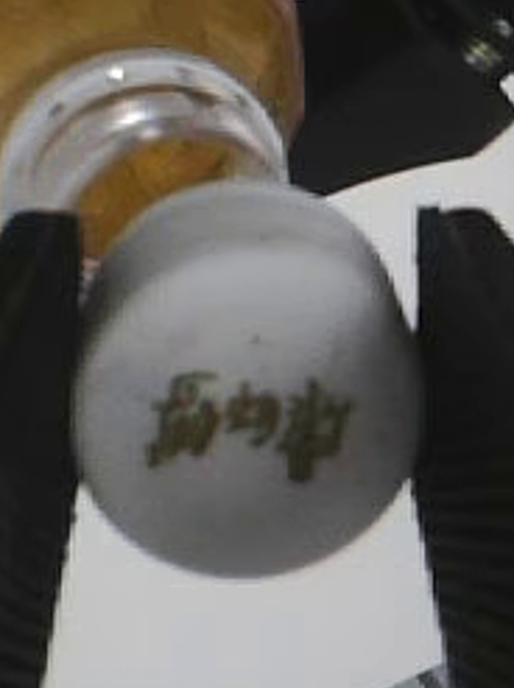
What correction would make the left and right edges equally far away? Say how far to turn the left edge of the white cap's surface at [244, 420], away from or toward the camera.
turn it 6 degrees away from the camera
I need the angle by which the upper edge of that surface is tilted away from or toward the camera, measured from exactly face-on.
27 degrees toward the camera
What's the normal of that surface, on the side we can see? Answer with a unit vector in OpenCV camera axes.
[0.10, 0.40, -0.91]
